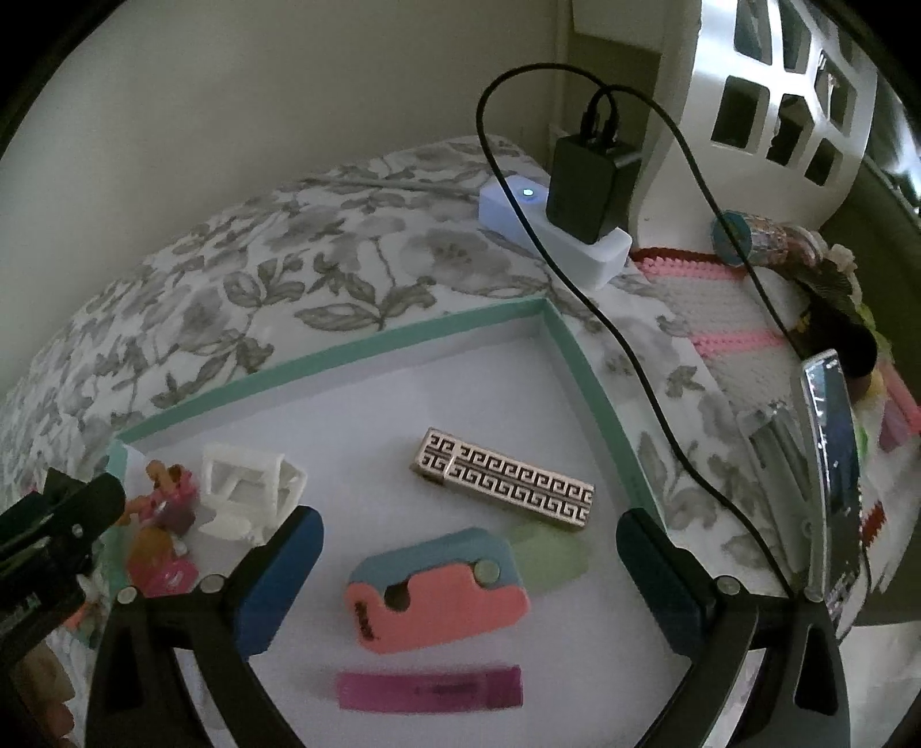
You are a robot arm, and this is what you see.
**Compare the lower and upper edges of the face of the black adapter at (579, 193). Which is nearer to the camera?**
the upper edge

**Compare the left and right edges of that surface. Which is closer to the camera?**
the right edge

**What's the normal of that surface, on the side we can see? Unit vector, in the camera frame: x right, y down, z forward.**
x=-0.69, y=0.65, z=-0.32

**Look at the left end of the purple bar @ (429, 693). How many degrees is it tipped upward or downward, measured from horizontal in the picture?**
downward by 1 degree

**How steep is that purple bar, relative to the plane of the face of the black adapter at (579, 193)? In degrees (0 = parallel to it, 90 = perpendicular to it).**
49 degrees

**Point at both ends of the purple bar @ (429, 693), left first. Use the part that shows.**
(336, 688) and (522, 686)

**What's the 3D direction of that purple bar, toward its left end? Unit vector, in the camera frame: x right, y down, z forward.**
x=-1.00, y=0.10, z=0.00

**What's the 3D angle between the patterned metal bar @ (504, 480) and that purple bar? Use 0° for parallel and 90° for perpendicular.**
26 degrees

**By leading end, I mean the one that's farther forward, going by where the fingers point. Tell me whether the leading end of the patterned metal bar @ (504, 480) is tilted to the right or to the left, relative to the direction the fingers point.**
to the left

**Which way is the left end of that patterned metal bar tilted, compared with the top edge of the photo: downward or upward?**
upward

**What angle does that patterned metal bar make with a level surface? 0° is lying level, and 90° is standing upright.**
0 degrees

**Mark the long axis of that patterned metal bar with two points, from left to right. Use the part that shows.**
(418, 449) and (591, 508)

